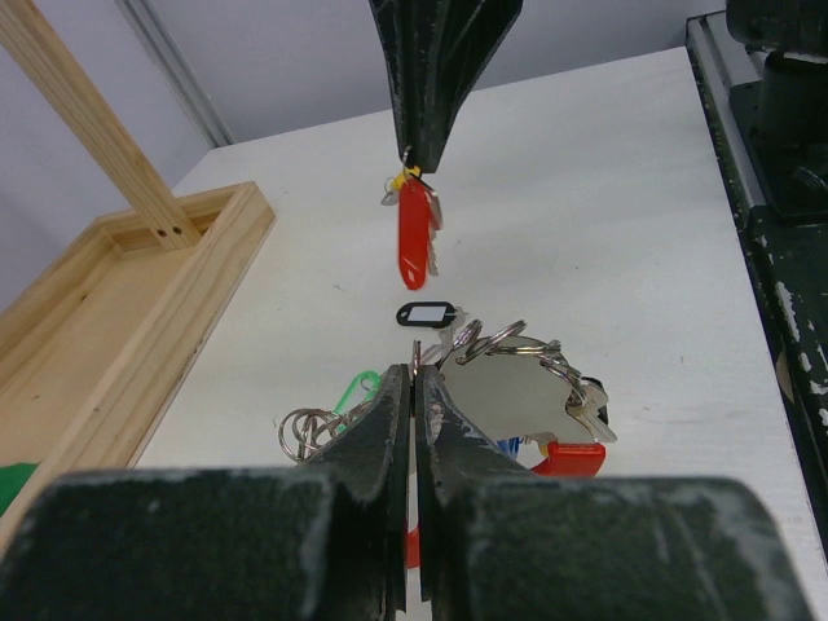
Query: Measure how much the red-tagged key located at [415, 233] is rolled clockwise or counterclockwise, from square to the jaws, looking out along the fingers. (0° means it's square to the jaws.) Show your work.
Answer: Ends: upper [412, 176]; lower [417, 289]
Axis, lower to upper (right, down, forward): x=-0.04, y=-0.89, z=-0.45
Fingers: x=0.00, y=-0.77, z=0.64
Result: 2 deg counterclockwise
